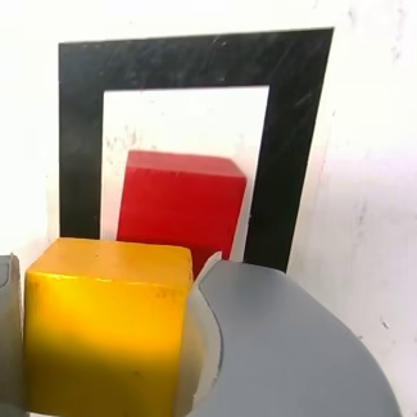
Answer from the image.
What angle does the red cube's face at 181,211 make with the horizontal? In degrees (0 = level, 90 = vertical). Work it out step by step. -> Normal (right, down, forward): [0.13, 0.18, -0.97]
Up: [0.12, 0.24, -0.96]
Result: 3 deg
